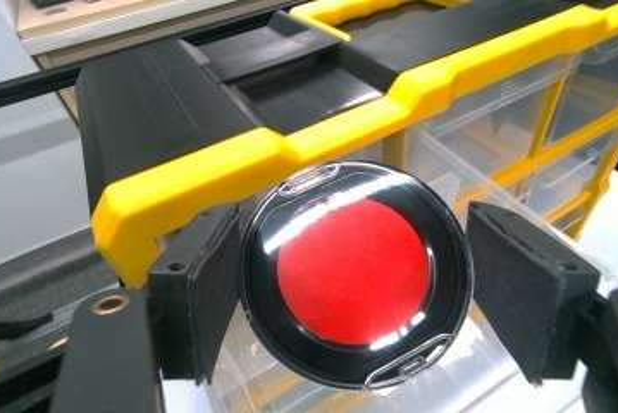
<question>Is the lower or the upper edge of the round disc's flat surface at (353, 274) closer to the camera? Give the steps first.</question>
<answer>Normal (right, down, forward): x=0.03, y=-0.33, z=-0.95
Result: the lower edge</answer>
